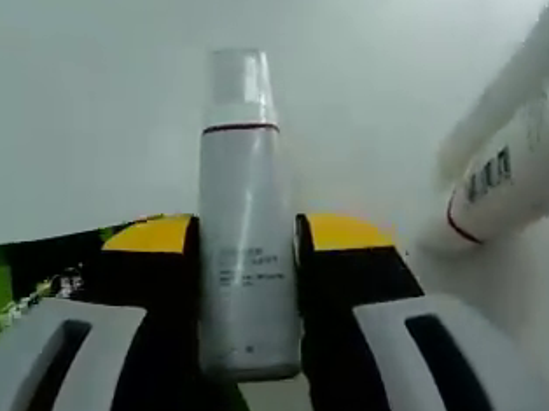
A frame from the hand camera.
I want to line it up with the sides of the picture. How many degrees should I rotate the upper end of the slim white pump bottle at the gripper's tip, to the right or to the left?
turn it to the right by 3°
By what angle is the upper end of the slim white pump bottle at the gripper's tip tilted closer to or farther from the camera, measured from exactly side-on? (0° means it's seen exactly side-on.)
farther from the camera by 24°
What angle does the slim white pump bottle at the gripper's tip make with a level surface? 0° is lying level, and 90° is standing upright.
0°
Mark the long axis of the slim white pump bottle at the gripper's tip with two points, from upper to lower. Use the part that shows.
x=235, y=49 and x=255, y=380
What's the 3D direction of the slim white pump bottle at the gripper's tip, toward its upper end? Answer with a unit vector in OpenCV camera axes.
(-0.10, -0.93, 0.35)
